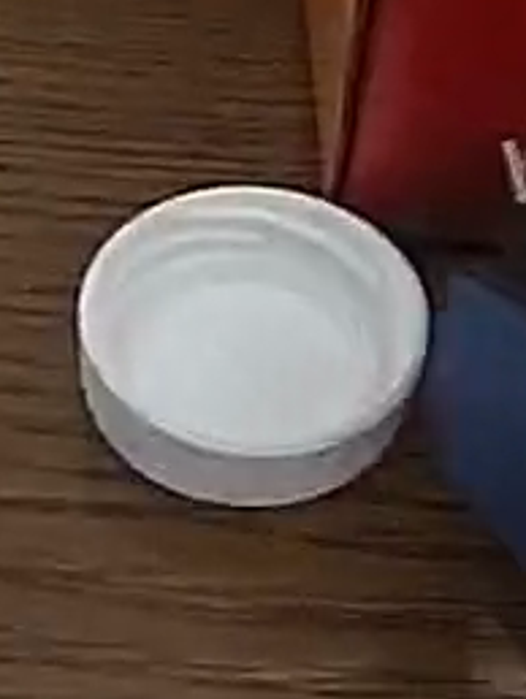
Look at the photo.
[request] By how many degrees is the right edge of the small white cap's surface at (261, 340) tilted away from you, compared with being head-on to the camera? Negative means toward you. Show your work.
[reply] Normal (right, down, forward): (0.06, -0.58, -0.82)
Result: 4
